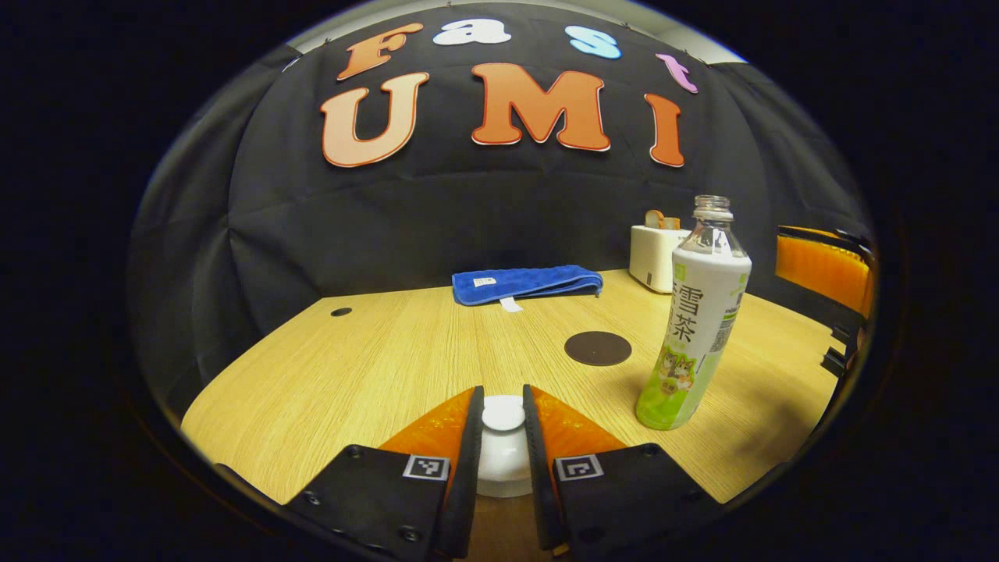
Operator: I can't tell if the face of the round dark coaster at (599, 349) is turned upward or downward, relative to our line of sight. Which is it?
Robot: Upward
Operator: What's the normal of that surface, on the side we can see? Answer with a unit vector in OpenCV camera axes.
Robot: [-0.09, -0.96, -0.27]
